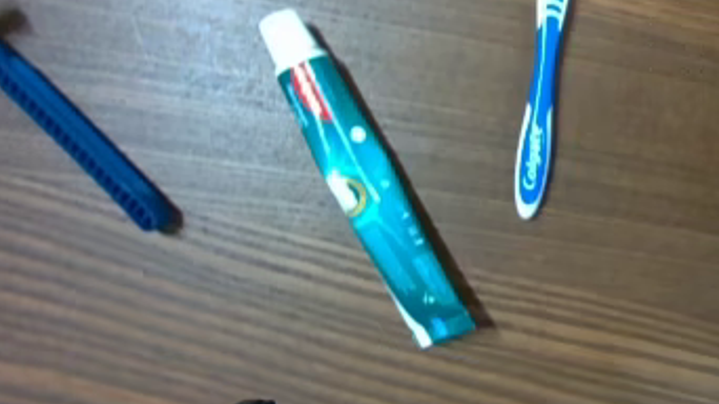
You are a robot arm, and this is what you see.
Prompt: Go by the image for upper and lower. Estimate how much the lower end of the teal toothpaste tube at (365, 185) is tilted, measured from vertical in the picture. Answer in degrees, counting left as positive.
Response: -28

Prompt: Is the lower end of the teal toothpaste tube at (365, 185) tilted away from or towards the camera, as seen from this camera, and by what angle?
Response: 6 degrees towards.

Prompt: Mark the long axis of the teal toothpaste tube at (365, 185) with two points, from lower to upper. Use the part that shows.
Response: (448, 343) and (276, 13)

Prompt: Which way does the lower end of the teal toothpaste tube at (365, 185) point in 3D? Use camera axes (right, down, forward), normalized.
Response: (0.44, 0.89, -0.08)

